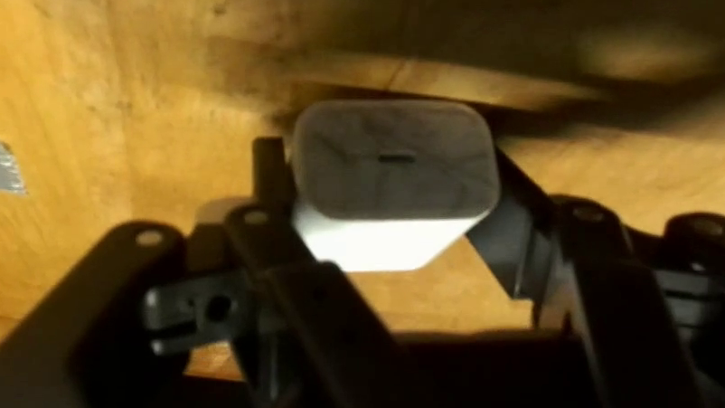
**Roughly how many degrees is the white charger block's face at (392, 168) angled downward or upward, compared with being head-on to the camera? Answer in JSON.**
{"direction": "up", "degrees": 15}

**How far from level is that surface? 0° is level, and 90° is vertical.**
81 degrees

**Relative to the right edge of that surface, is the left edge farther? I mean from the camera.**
No

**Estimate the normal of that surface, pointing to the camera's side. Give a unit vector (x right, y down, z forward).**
x=0.14, y=-0.20, z=-0.97

